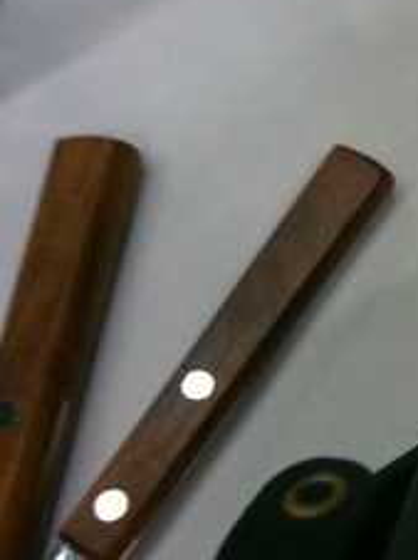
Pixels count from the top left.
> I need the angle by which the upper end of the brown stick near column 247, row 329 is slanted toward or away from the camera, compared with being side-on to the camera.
Toward the camera by 8°.
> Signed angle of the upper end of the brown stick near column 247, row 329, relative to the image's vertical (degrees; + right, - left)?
36
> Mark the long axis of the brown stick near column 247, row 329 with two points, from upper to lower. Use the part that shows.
column 370, row 159 and column 83, row 554
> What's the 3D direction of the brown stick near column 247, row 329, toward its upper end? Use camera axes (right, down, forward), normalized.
x=0.55, y=-0.83, z=-0.08
